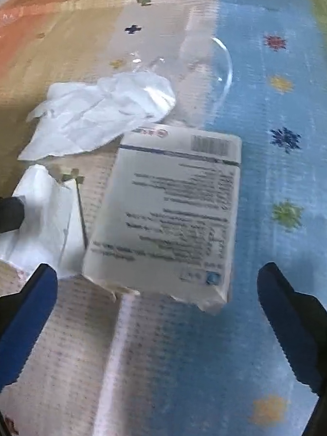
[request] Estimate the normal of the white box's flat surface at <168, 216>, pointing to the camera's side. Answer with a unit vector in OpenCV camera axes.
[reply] (0.00, -0.40, -0.92)
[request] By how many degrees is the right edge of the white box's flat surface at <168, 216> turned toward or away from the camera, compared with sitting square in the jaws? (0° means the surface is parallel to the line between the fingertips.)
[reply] 2° toward the camera
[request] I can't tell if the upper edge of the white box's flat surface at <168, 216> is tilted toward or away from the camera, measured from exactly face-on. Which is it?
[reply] Away from the camera
